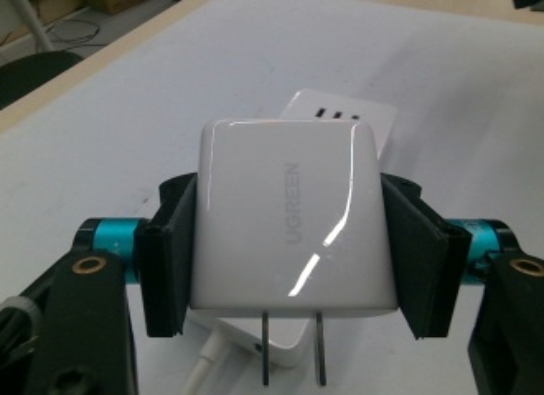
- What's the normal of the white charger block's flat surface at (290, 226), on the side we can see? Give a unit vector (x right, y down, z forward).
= [0.02, -0.36, -0.93]
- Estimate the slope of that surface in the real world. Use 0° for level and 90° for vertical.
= 20 degrees
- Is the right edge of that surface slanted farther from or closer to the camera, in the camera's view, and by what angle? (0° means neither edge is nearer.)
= farther from the camera by 4 degrees
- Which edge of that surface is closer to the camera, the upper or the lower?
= the lower edge
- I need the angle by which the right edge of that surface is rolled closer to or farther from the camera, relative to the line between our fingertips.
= closer to the camera by 2 degrees
